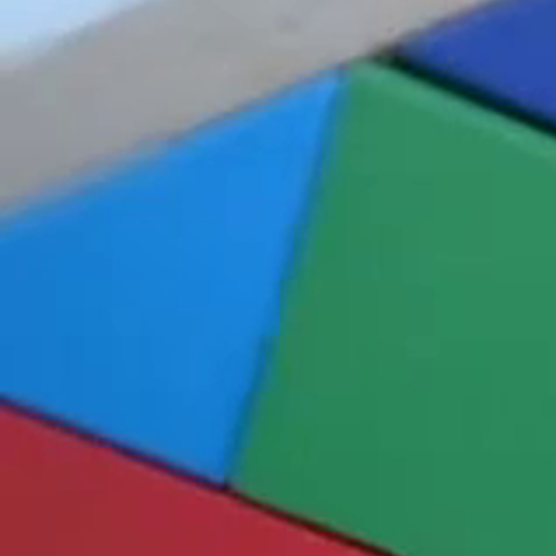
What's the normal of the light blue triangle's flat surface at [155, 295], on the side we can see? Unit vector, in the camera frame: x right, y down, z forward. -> (-0.47, 0.09, -0.88)
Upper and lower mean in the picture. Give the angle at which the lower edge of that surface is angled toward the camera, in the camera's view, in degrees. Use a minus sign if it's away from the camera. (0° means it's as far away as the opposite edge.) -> -7
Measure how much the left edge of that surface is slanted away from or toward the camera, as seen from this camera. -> 31 deg away
